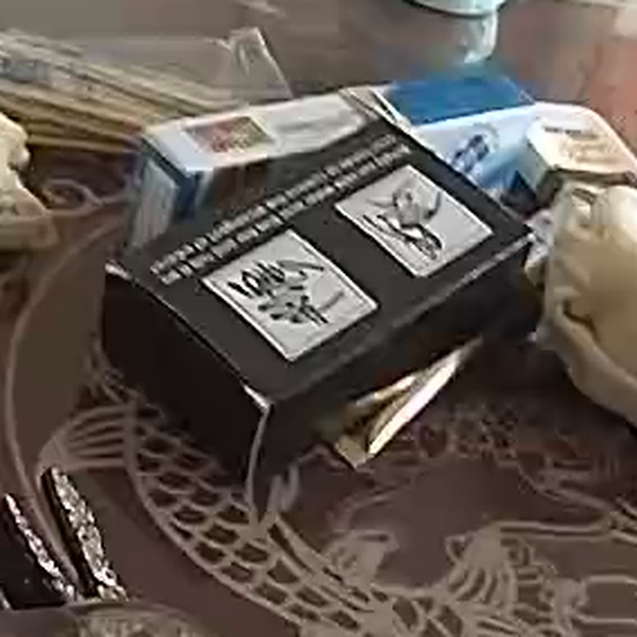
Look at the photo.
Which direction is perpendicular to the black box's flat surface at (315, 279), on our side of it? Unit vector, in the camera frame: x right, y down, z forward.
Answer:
(0.18, -0.68, -0.71)
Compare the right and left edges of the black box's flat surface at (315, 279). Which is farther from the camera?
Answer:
right
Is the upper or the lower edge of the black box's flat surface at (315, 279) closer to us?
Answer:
lower
